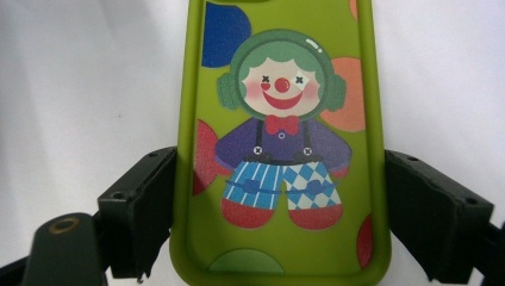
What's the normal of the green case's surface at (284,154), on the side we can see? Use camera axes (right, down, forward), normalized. x=0.00, y=-0.23, z=-0.97
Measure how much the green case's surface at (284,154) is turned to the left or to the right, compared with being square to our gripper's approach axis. 1° to the left.
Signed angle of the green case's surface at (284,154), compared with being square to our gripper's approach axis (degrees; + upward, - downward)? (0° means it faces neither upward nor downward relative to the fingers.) 31
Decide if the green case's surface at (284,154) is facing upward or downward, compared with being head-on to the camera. Upward.
